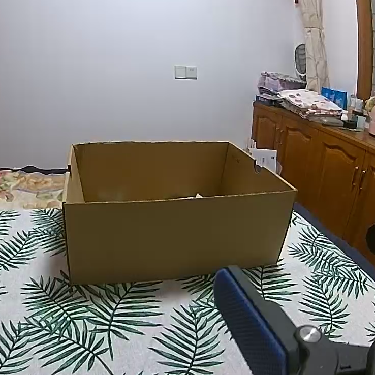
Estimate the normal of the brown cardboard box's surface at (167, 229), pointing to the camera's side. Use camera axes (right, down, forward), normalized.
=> (0.30, 0.44, -0.85)
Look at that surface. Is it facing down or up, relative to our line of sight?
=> down
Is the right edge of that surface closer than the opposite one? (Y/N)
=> N
